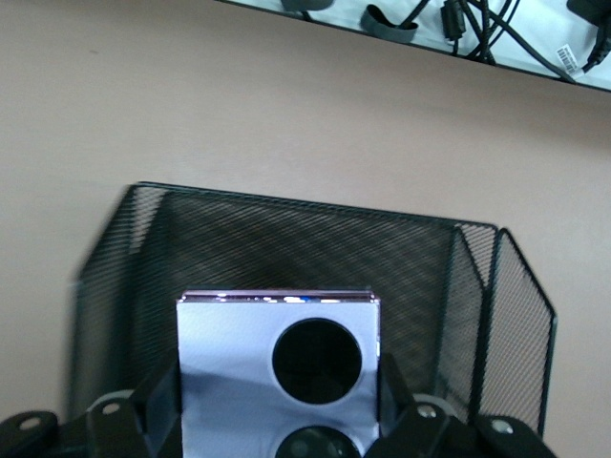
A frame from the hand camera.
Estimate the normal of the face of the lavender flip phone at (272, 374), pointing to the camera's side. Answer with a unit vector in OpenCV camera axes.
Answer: x=-0.02, y=0.03, z=-1.00
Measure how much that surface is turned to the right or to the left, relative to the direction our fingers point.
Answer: 1° left
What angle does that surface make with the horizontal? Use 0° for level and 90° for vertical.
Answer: 9°
